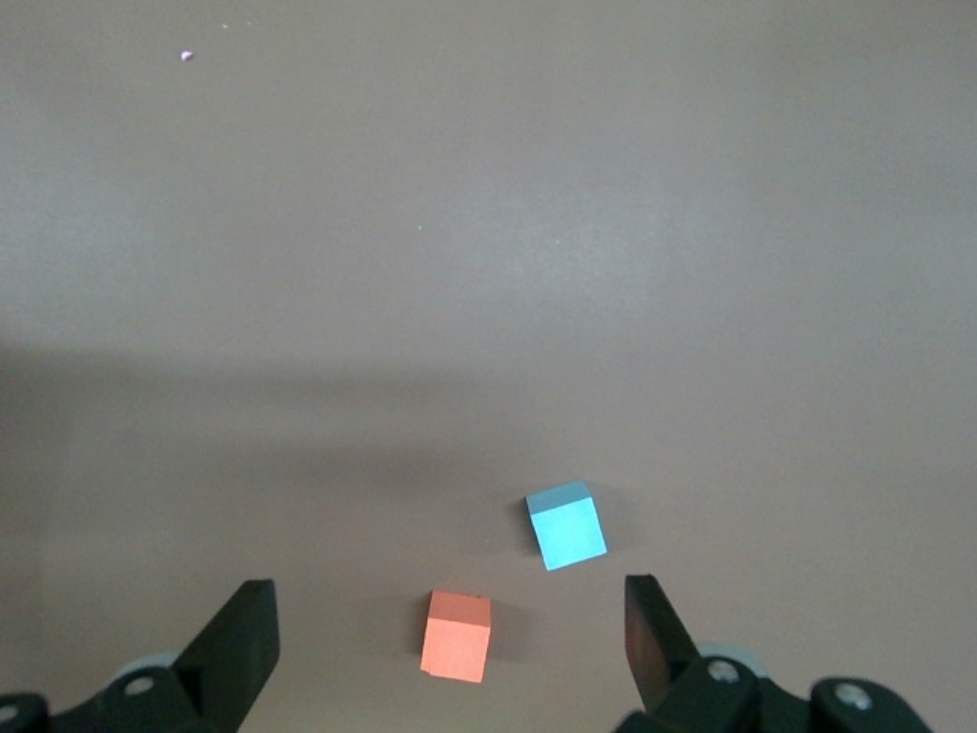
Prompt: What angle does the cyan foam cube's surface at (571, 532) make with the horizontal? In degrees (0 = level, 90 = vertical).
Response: 6°

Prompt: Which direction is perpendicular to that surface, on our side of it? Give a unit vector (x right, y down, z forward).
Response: x=-0.06, y=0.03, z=-1.00

